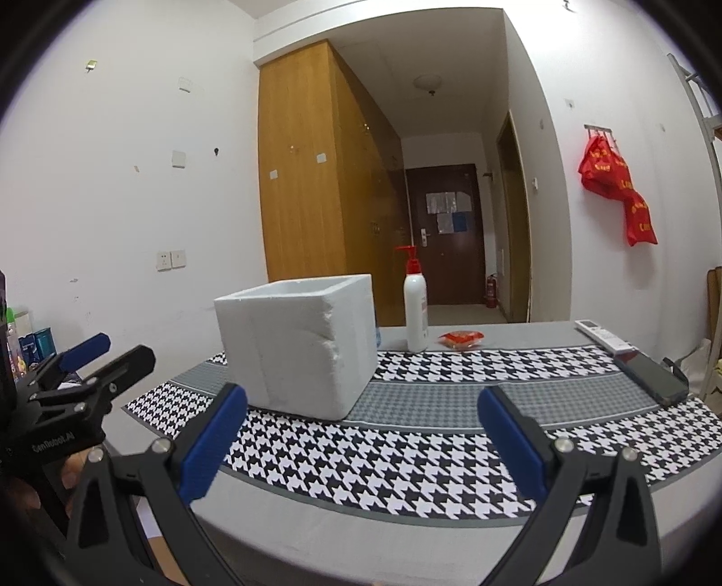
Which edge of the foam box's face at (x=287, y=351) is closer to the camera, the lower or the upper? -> The upper edge.
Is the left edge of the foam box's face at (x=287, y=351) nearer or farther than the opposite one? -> Farther.
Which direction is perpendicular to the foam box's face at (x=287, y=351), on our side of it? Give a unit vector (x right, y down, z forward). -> [-0.30, 0.19, -0.93]
